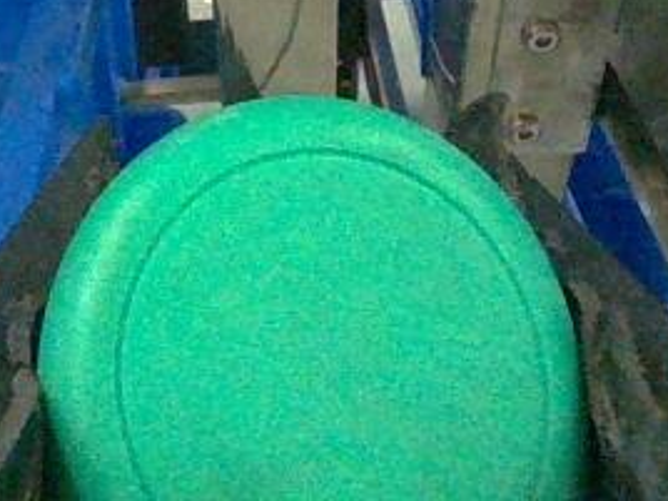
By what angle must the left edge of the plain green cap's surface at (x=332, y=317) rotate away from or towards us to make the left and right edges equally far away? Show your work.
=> Normal (right, down, forward): (0.18, -0.06, -0.98)
Result: turn it away from us by 10°
